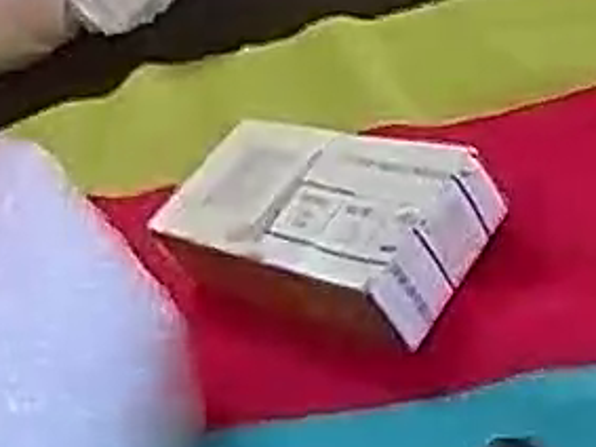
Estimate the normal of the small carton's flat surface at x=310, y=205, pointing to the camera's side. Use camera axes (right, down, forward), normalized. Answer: x=-0.51, y=-0.65, z=-0.56
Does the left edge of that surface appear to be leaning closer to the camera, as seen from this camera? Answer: no
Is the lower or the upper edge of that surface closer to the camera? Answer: lower
